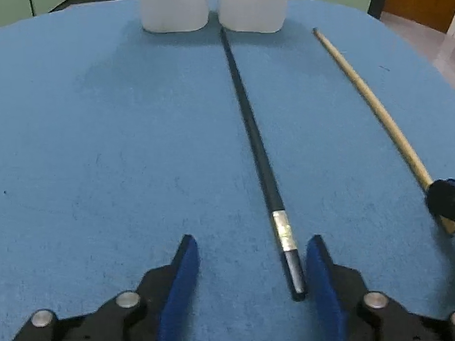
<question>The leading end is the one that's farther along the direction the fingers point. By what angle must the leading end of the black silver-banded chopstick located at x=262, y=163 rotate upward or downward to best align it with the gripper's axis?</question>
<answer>Turn it downward by 36 degrees</answer>
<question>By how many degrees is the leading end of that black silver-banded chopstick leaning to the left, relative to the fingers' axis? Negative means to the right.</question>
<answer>14</answer>
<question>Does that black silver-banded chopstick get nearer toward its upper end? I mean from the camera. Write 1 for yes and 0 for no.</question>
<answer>0</answer>
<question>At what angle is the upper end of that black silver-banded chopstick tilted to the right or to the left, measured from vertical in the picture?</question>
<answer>To the left by 17 degrees</answer>
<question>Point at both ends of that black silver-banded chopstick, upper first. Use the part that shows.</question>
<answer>x=221, y=28 and x=303, y=299</answer>
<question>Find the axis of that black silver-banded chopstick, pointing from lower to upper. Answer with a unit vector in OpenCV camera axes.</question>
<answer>(-0.15, -0.76, 0.63)</answer>
